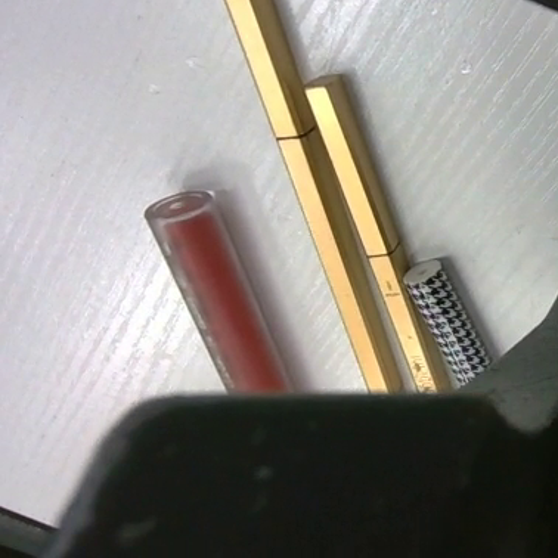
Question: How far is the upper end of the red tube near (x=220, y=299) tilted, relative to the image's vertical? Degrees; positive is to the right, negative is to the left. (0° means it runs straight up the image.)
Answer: -24

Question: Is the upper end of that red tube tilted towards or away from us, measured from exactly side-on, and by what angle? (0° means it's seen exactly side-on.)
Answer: towards by 26°

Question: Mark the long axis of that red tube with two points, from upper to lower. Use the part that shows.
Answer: (x=174, y=194) and (x=264, y=401)

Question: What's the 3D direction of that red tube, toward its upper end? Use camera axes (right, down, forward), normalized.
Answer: [-0.30, -0.85, -0.44]

